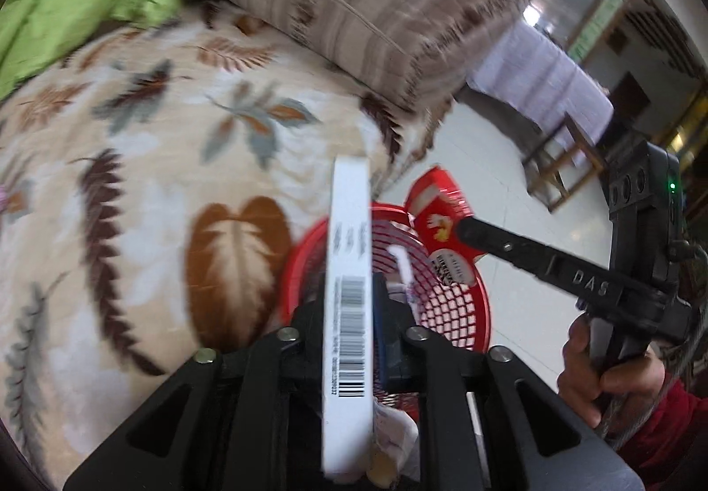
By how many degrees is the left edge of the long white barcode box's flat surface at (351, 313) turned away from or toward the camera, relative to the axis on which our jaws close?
5 degrees toward

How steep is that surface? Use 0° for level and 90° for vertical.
15 degrees

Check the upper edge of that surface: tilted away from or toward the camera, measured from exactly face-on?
Away

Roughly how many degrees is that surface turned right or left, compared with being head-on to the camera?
6 degrees right

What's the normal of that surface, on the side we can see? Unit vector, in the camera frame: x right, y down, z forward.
x=0.11, y=-0.44, z=-0.89

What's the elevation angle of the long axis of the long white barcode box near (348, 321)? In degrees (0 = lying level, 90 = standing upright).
3 degrees

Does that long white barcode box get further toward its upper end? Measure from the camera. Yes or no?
Yes

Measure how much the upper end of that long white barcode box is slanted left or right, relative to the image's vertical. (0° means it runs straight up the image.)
1 degree right

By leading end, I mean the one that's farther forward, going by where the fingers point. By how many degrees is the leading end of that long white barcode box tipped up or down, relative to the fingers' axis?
41 degrees up

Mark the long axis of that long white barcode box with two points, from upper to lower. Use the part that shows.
(352, 156) and (346, 481)

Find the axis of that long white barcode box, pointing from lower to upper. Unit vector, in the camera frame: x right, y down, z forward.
x=0.01, y=-0.90, z=0.44

